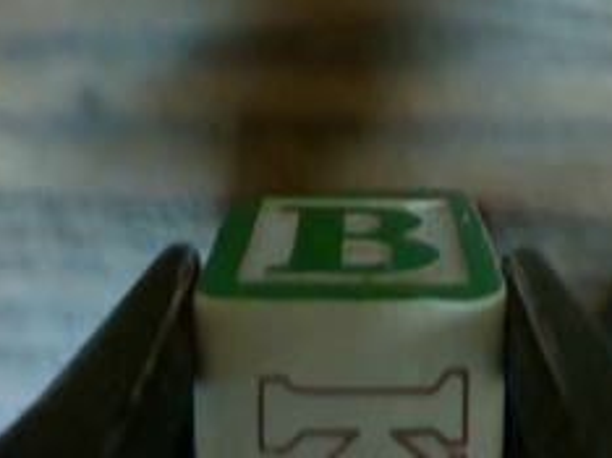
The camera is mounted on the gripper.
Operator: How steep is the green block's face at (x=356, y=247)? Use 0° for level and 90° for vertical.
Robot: 90°
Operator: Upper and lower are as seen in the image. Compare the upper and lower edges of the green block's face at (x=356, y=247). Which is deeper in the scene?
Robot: Upper
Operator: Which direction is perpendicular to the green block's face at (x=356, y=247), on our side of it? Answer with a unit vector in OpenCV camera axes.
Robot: (-0.01, -0.92, -0.39)
